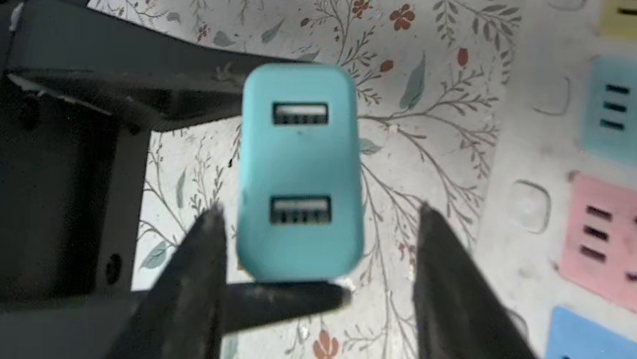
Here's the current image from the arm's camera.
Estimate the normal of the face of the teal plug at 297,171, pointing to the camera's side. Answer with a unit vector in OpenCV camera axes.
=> (0.08, -0.08, -0.99)
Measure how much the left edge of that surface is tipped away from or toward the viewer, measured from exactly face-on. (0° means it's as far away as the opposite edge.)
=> toward by 3 degrees
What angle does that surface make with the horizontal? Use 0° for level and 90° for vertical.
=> 46 degrees
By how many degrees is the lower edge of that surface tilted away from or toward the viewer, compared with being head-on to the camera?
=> toward by 5 degrees
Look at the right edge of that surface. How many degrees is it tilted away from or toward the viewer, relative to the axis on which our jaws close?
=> away by 4 degrees
